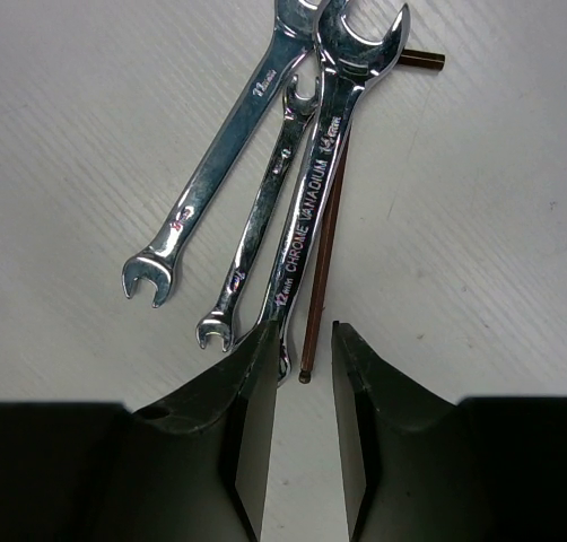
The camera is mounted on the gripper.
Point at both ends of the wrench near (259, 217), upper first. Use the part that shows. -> (312, 78) and (209, 350)
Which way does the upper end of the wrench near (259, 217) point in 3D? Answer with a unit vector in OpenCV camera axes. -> x=0.36, y=-0.89, z=-0.28
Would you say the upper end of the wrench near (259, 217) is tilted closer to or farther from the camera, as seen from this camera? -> Closer.
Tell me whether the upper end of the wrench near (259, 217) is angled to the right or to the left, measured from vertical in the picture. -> Right.
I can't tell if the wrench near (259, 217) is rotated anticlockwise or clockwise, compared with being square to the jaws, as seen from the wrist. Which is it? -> Clockwise.
